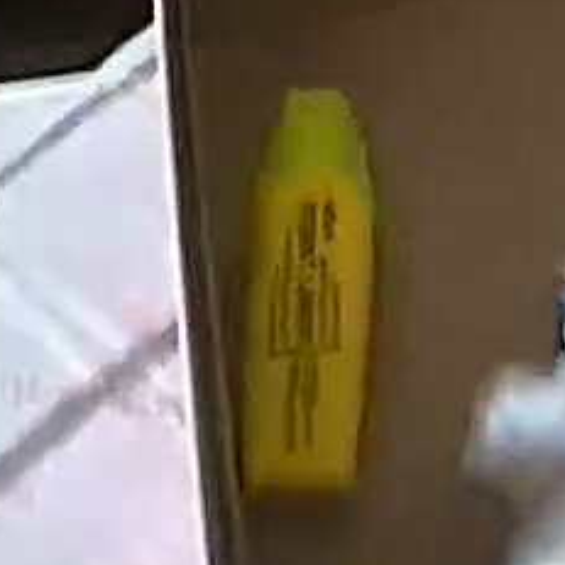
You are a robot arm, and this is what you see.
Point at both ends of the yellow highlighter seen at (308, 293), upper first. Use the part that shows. (319, 88) and (297, 497)
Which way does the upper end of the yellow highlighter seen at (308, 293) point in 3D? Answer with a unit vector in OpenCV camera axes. [0.05, -0.81, 0.59]
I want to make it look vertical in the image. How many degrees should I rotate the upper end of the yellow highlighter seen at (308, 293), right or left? turn it 3° left
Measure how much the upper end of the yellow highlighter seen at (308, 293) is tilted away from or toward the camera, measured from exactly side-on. 36° away from the camera
